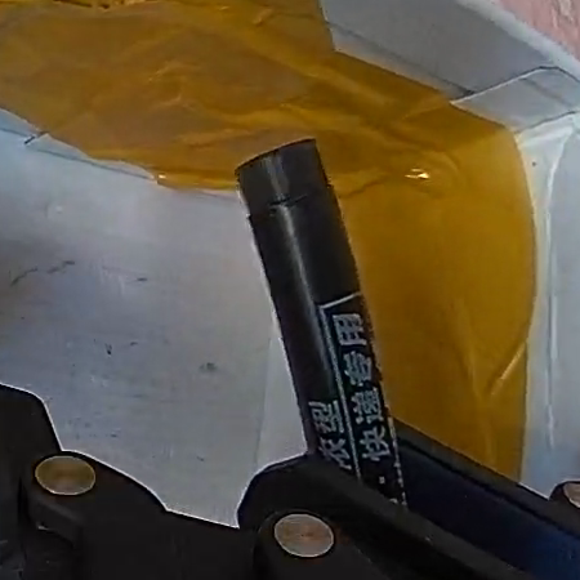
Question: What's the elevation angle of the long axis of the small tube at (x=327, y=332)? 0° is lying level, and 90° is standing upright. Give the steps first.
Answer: Ends: upper (x=271, y=150); lower (x=367, y=516)
Axis, lower to upper (right, down, forward): (-0.31, -0.95, -0.06)
Up: (0.71, -0.09, -0.70)
Result: 6°

